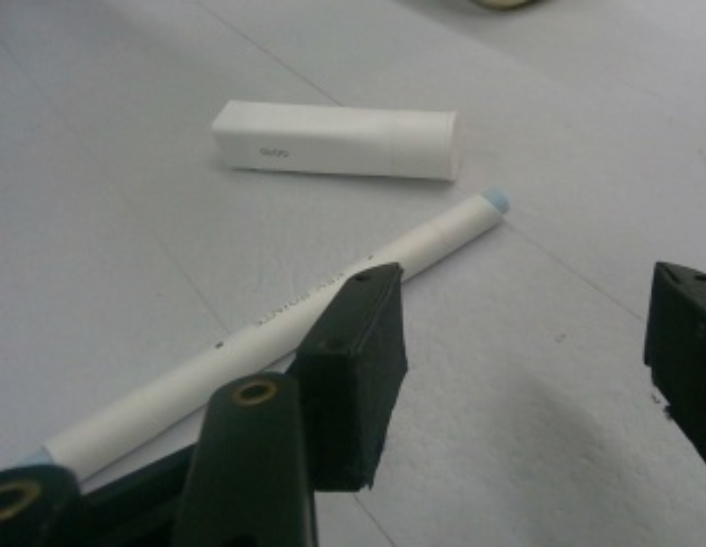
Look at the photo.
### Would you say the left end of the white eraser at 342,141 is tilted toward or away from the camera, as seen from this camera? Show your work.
Ends: left 212,133; right 457,149
Axis, right to left (right, down, forward): (-0.95, -0.08, 0.31)
Result: away

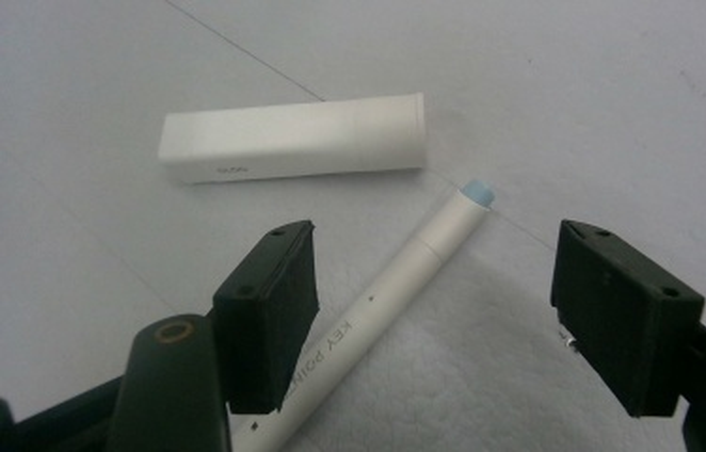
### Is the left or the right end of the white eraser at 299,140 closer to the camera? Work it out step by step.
Ends: left 158,153; right 425,129
Axis, right to left (right, down, forward): (-0.98, 0.07, 0.18)
Result: right

